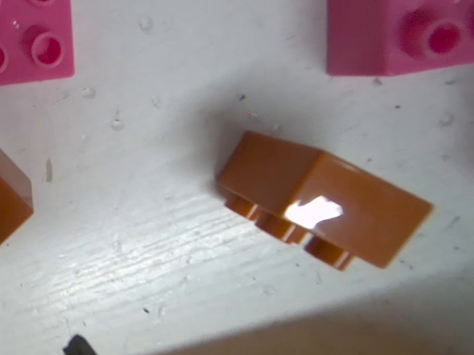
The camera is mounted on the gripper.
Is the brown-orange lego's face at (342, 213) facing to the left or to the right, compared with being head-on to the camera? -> right
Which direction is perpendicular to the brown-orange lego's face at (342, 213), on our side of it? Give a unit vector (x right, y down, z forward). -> x=0.49, y=0.24, z=-0.84
